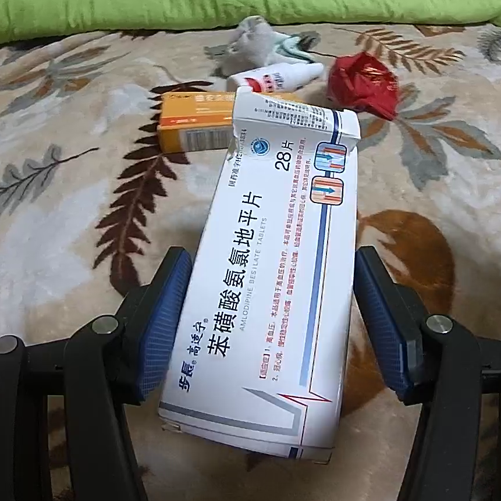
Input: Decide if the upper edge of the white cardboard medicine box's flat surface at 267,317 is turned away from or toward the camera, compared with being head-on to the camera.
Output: Away
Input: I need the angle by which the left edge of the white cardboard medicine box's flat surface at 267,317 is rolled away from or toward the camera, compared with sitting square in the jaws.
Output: 1° toward
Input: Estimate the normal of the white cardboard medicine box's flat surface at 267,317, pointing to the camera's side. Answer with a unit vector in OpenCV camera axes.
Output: [-0.03, -0.41, -0.91]
